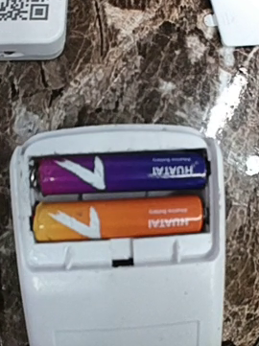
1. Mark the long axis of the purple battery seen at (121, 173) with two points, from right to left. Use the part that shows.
(206, 170) and (35, 177)
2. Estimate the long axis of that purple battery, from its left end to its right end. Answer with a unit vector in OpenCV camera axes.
(1.00, -0.04, 0.08)
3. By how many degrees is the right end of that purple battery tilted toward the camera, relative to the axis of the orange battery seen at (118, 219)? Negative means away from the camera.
0
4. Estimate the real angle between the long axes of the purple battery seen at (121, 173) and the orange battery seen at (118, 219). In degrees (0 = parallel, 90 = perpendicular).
1°.
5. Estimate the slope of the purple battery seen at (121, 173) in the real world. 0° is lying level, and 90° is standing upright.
6°.
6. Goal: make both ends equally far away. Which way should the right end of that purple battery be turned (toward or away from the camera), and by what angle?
Turn it toward the camera by 4°.
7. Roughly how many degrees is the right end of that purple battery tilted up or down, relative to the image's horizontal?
Up by 2°.
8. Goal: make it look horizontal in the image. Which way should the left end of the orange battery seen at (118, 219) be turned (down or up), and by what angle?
Turn it up by 4°.
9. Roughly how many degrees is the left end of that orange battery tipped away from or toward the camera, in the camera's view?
Toward by 2°.
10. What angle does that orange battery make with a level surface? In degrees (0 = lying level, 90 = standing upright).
6°.
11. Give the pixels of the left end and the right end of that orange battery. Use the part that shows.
(32, 223) and (203, 213)
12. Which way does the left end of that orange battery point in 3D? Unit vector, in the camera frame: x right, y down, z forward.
(-1.00, 0.06, -0.08)
